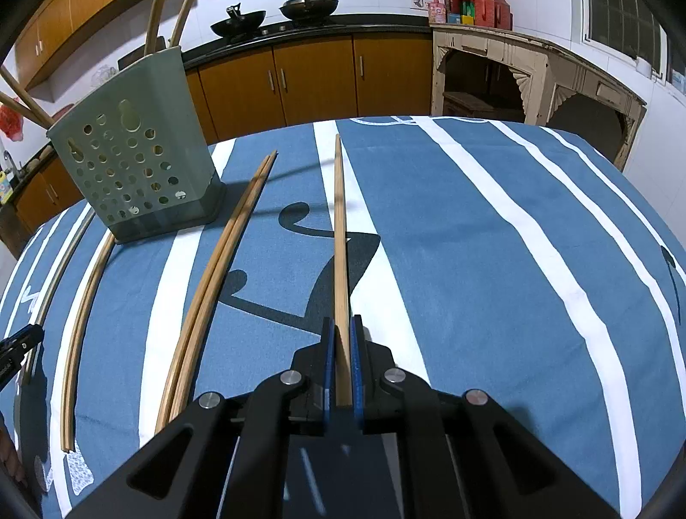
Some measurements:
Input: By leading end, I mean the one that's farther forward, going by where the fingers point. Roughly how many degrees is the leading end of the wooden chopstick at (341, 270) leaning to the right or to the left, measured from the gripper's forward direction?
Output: 1 degree to the left
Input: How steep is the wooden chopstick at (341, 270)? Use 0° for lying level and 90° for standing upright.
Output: 2 degrees
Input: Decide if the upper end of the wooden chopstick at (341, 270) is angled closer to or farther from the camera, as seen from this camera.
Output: Farther from the camera
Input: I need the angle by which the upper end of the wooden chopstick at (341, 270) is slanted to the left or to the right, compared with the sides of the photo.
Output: 1 degree to the left
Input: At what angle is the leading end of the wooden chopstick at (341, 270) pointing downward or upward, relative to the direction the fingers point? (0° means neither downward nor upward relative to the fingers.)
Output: 33 degrees upward
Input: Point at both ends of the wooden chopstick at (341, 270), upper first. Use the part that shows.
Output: (338, 133) and (343, 405)
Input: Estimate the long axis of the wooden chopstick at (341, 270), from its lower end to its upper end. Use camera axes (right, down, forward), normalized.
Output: x=-0.02, y=-0.74, z=0.67
